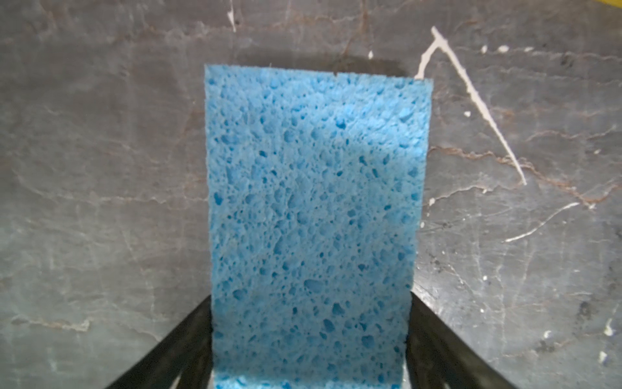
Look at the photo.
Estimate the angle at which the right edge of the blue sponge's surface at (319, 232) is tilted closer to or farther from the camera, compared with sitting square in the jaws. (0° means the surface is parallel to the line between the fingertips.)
1° closer to the camera.
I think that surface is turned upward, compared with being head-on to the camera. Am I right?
No.
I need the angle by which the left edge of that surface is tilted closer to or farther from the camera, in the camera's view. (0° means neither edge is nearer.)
3° closer to the camera.
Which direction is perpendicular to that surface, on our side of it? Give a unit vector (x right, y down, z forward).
x=0.00, y=0.13, z=-0.99
